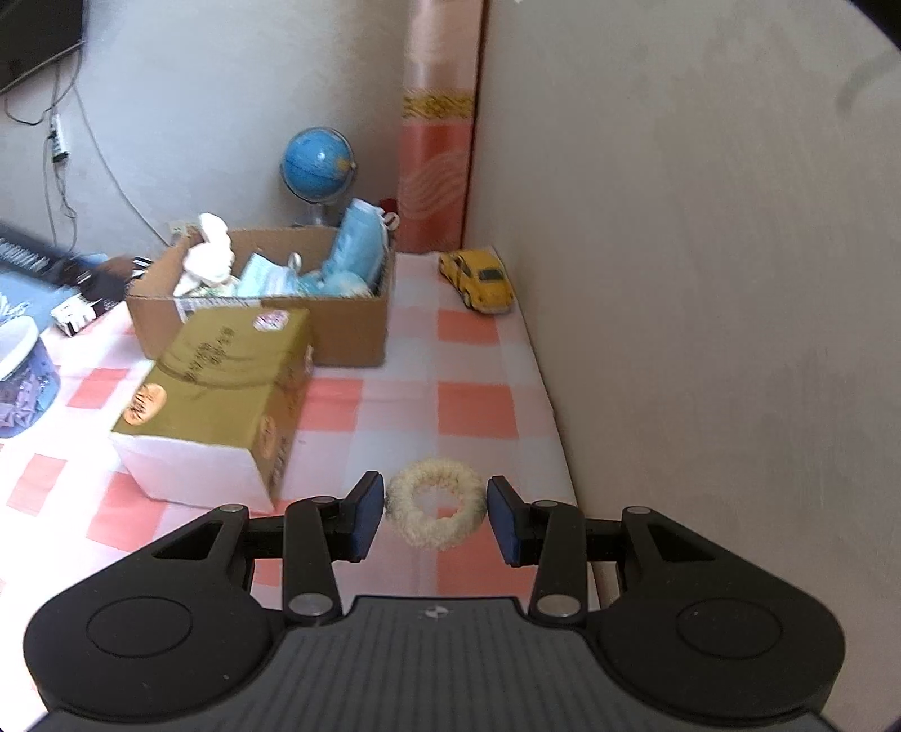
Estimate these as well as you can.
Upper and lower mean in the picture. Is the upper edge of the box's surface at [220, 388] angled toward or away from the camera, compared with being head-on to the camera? away
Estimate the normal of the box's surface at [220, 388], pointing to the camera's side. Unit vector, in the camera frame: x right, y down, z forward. (0.10, -0.78, -0.62)
